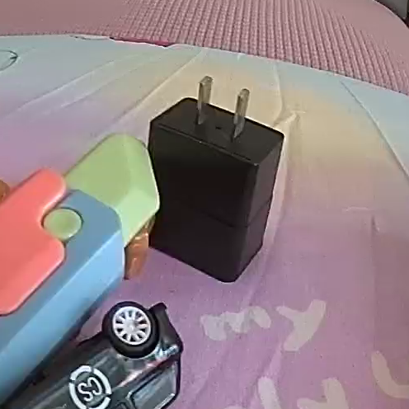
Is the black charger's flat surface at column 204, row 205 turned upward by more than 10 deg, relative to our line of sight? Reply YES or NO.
NO

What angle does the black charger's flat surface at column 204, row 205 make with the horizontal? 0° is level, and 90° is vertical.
86 deg

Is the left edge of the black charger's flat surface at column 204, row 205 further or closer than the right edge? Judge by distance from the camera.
further

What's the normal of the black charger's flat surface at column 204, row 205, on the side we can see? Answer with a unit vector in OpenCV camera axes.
x=-0.44, y=0.43, z=-0.79

